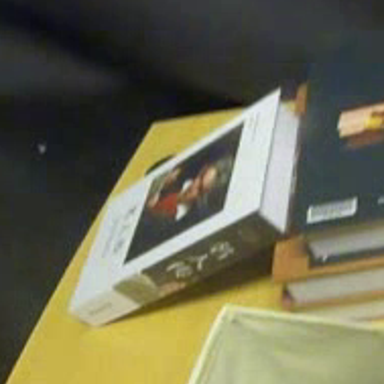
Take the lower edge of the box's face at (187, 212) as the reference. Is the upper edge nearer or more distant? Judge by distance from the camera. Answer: More distant.
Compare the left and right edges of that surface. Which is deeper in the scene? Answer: The left edge.
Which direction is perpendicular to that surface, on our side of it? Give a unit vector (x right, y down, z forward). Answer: (-0.73, -0.56, -0.39)
